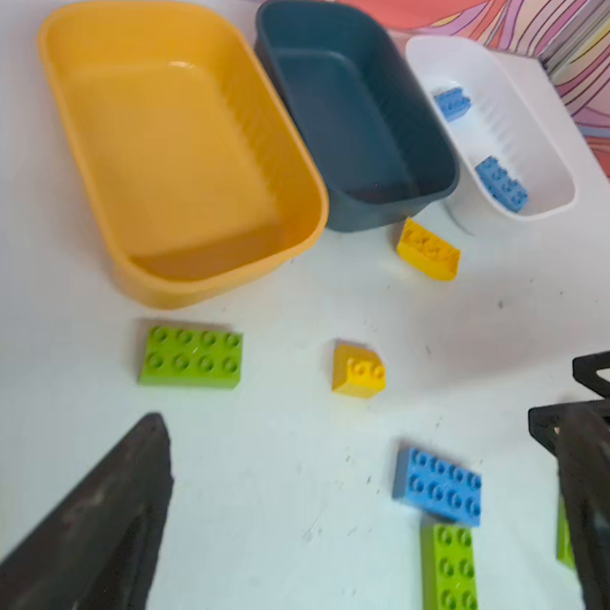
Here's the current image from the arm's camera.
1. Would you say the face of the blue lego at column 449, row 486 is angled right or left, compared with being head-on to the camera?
right
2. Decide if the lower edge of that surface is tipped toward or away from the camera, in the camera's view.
toward
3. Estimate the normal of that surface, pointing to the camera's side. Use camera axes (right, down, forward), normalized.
[0.33, -0.35, -0.88]
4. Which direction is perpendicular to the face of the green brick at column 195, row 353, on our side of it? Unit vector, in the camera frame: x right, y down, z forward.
[0.36, -0.36, -0.86]
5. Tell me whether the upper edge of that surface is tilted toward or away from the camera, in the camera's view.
away
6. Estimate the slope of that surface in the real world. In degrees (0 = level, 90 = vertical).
1°
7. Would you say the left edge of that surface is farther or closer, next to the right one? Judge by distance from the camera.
closer
